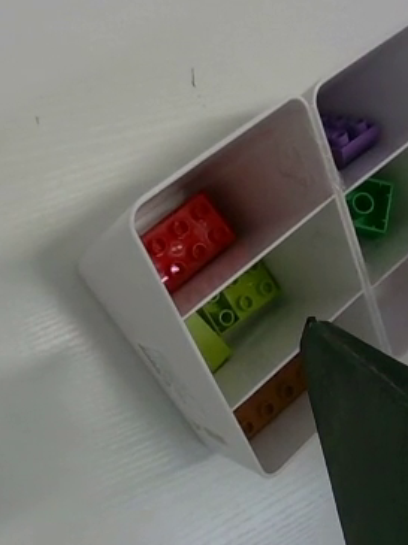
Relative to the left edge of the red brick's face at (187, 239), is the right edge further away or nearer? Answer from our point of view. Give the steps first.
Normal (right, down, forward): x=0.38, y=-0.20, z=-0.90
Result: further away
